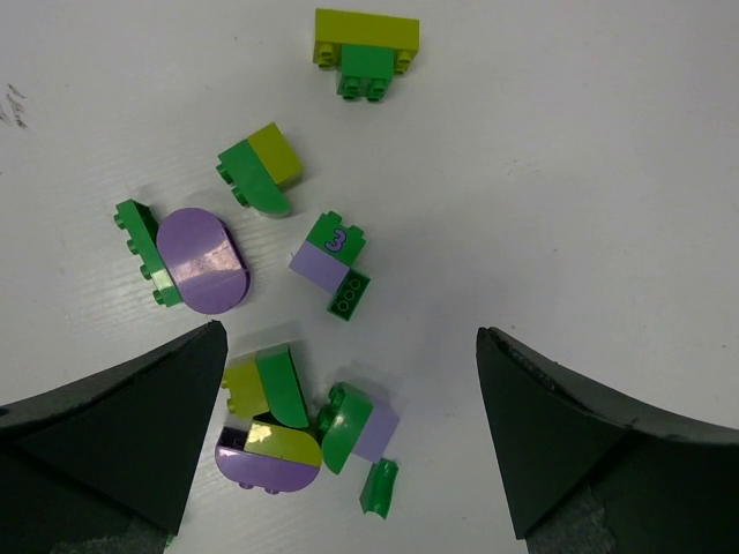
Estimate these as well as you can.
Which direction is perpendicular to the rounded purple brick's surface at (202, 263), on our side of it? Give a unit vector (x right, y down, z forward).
(0.18, 0.03, -0.98)
